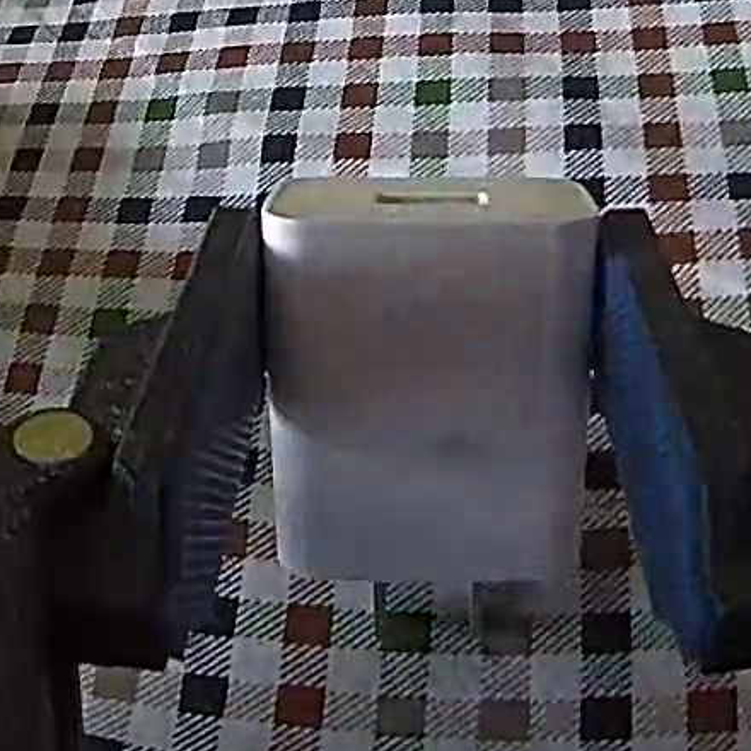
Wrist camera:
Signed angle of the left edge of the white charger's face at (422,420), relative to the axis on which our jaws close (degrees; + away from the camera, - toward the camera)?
3
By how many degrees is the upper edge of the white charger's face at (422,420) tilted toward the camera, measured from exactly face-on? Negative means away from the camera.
33
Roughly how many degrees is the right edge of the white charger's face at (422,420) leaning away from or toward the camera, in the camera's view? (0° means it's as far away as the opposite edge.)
toward by 3°
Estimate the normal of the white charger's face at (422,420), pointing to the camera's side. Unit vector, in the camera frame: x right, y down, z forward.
x=-0.09, y=0.51, z=-0.86
